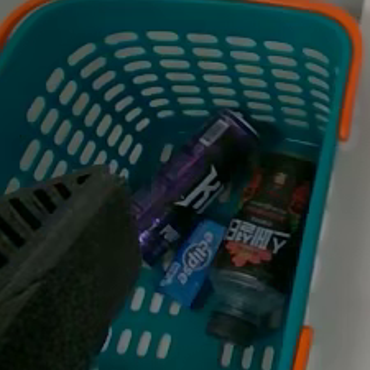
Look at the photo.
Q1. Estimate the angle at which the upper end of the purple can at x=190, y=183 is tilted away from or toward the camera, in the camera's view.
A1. 0°

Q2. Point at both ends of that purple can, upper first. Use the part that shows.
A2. x=244, y=118 and x=132, y=252

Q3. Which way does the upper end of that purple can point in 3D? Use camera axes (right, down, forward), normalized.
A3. x=0.62, y=-0.78, z=0.00

